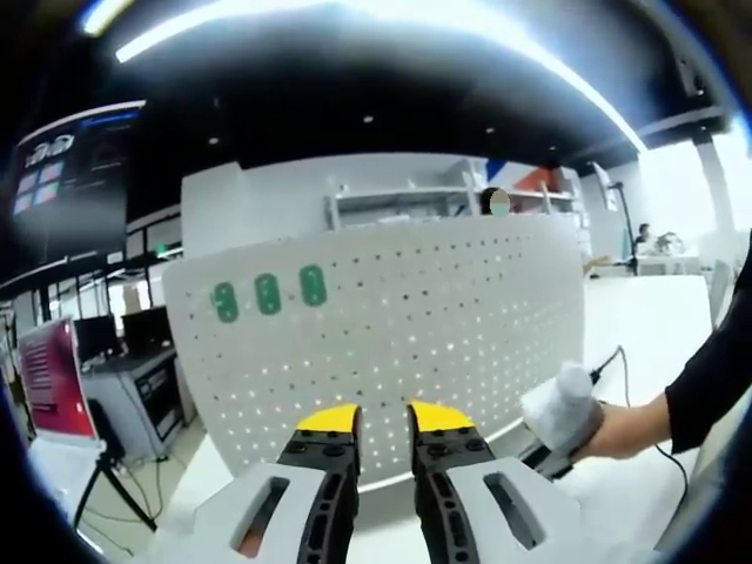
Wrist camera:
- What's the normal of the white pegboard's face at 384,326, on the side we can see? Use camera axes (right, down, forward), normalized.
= [0.25, 0.00, -0.97]
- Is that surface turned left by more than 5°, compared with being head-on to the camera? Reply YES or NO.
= NO
